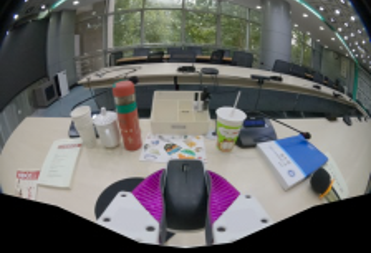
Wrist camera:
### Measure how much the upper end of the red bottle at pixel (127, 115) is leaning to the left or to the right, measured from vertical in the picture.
to the left by 9°

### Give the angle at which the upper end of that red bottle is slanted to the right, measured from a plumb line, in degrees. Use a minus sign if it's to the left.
1

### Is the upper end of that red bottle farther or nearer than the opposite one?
nearer

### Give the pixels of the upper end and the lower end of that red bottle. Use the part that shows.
(122, 81) and (134, 150)

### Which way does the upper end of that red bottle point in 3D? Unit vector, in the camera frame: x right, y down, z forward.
(0.01, -0.87, -0.49)

